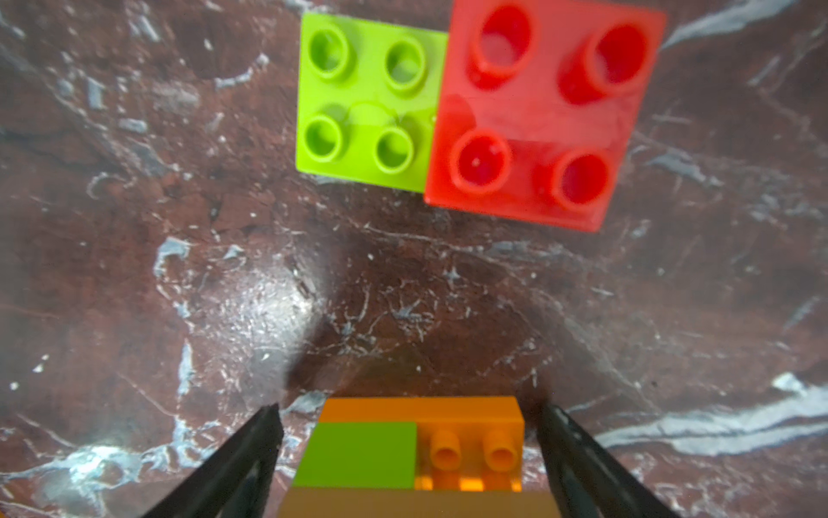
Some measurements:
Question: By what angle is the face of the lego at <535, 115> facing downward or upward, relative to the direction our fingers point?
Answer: 9° upward

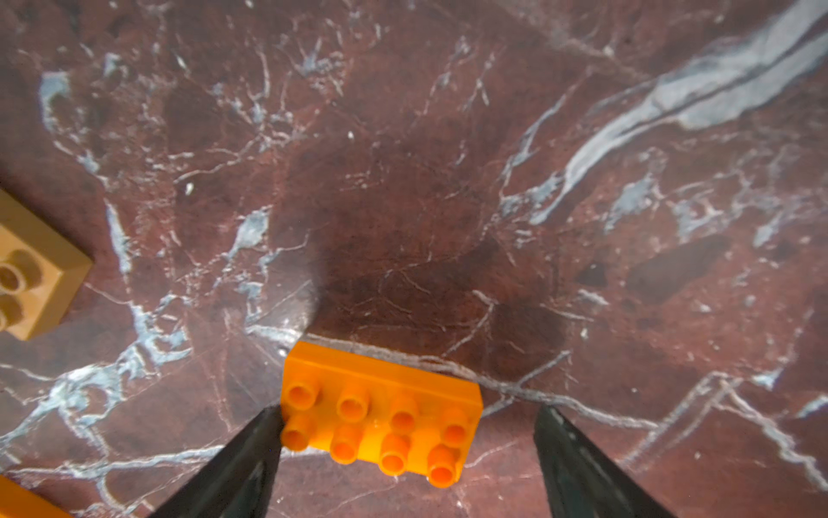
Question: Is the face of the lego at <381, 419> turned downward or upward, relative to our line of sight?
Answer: downward

